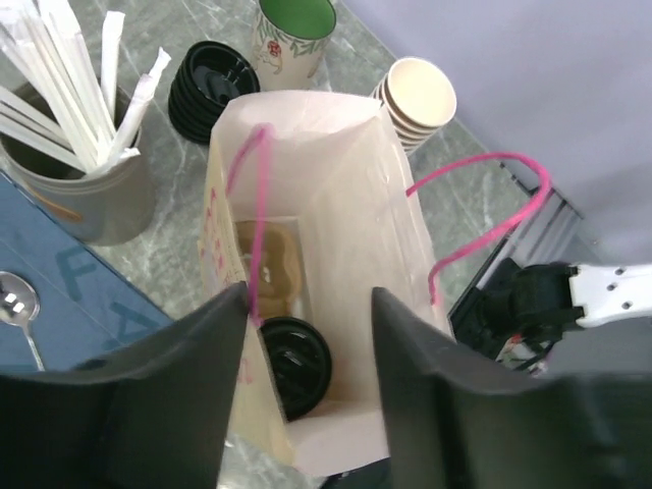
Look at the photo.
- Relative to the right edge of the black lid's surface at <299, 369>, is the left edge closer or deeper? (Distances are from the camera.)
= closer
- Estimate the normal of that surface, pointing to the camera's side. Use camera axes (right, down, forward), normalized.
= (0.30, -0.31, -0.90)
